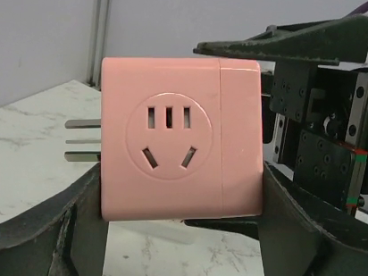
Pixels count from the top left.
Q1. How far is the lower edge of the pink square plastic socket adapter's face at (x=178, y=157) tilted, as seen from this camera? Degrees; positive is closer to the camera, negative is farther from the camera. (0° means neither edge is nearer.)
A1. 1

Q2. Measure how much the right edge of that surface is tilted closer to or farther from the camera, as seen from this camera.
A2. 2° farther from the camera.

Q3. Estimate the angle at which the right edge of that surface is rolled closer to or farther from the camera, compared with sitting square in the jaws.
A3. 4° farther from the camera.

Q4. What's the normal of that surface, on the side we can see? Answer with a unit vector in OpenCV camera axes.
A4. (0.04, -0.08, -1.00)

